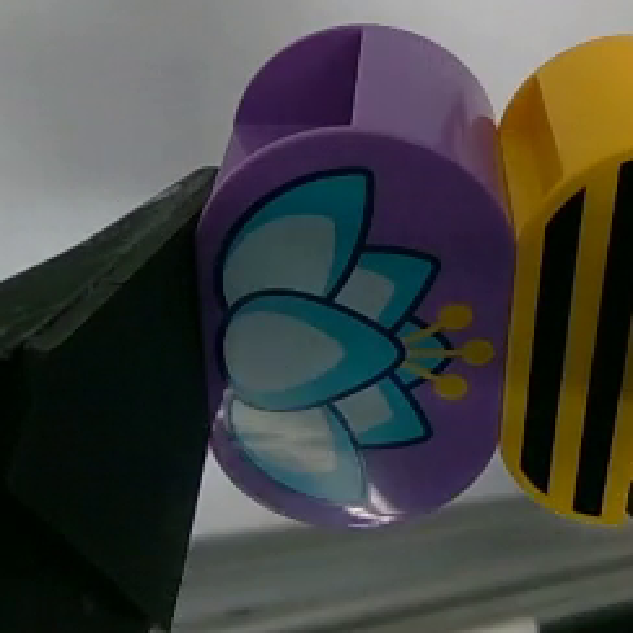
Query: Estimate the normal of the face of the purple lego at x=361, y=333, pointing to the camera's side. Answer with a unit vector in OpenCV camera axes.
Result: [-0.05, 0.59, -0.80]
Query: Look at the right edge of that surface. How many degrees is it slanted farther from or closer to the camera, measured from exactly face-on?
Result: 1 degree closer to the camera.
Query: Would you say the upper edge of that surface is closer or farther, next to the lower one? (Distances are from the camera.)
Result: Closer.
